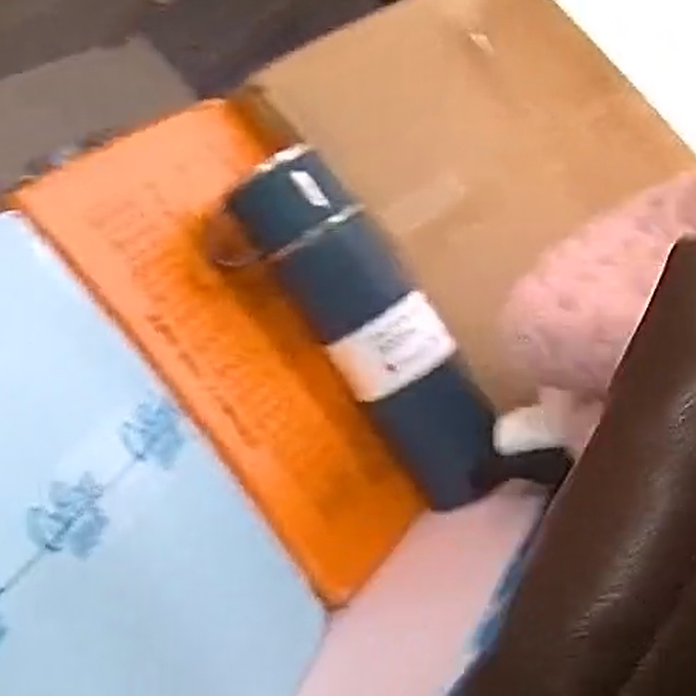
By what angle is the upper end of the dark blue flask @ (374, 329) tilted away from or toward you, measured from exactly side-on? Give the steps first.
Ends: upper (259, 166); lower (482, 497)
Axis, lower to upper (right, down, forward): x=-0.55, y=-0.83, z=-0.08
Result: Toward me by 5°.

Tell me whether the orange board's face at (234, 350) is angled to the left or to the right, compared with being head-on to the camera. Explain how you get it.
Normal (right, down, forward): x=0.67, y=-0.41, z=-0.62
Result: To the right.

